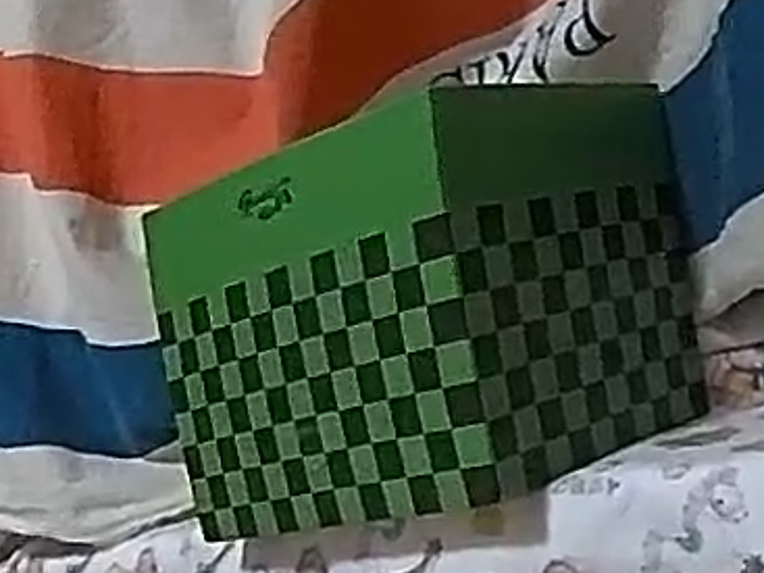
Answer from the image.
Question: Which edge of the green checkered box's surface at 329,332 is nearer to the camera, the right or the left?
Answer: the right edge

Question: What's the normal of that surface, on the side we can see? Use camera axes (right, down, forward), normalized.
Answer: [-0.70, 0.14, -0.70]

